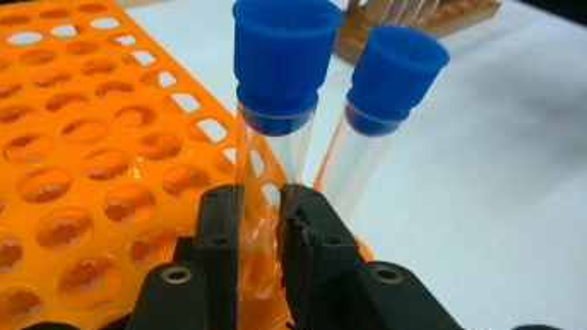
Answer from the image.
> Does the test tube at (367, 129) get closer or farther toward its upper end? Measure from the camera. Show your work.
Ends: upper (415, 31); lower (325, 212)
Axis, lower to upper (right, down, forward): (0.20, -0.66, -0.72)
Result: Closer
